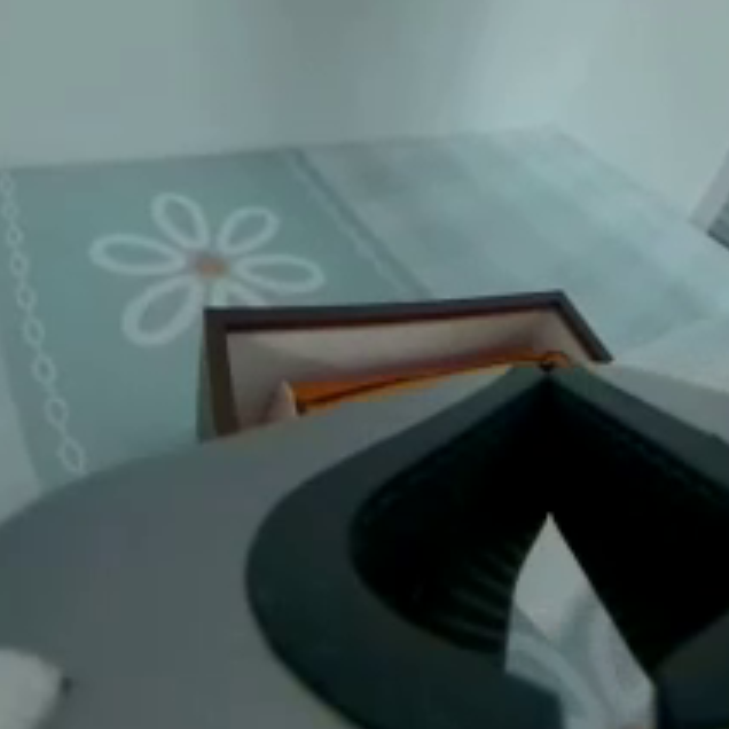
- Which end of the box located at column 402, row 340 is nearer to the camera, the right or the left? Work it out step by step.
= Ends: right column 598, row 310; left column 191, row 357
Axis, left to right (right, down, forward): (0.93, -0.11, 0.34)
Result: left
